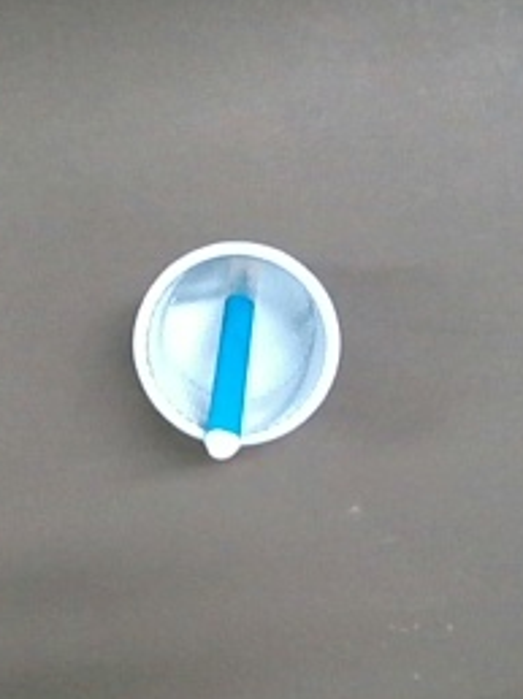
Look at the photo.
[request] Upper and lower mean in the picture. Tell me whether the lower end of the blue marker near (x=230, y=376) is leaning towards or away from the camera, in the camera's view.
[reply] towards
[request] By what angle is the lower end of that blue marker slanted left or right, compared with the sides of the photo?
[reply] 7 degrees left
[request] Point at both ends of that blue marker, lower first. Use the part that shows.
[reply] (x=220, y=459) and (x=240, y=293)
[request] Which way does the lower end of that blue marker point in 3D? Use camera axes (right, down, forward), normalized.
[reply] (-0.07, 0.69, -0.72)
